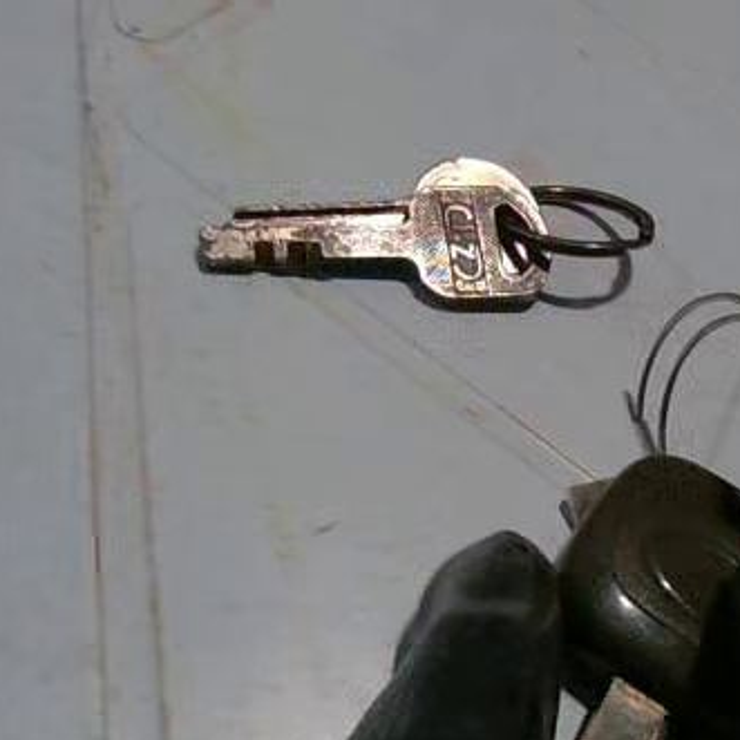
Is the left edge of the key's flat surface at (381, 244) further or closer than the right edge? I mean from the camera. closer
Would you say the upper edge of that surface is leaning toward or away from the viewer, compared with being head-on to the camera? away
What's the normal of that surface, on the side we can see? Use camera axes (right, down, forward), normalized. [0.13, -0.43, -0.89]
